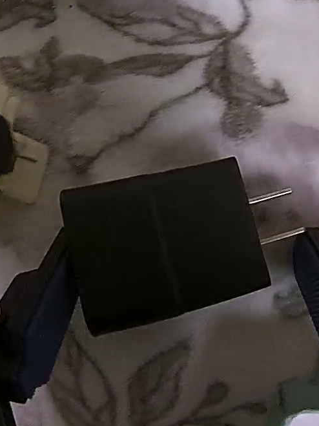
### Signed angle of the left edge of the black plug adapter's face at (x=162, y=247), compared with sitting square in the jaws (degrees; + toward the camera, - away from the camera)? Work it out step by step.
Normal (right, down, forward): (-0.02, -0.10, -0.99)
Line between the fingertips: (1.00, 0.01, -0.06)
Result: 3

